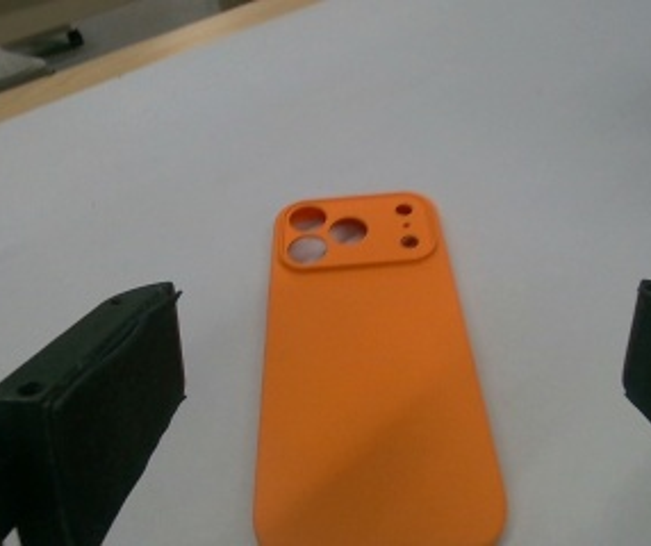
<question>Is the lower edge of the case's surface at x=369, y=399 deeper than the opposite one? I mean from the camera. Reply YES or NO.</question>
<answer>NO</answer>
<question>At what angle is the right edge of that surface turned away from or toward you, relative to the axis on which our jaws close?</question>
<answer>Toward by 3 degrees</answer>
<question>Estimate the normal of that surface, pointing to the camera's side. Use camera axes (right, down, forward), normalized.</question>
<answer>x=-0.10, y=-0.61, z=-0.79</answer>
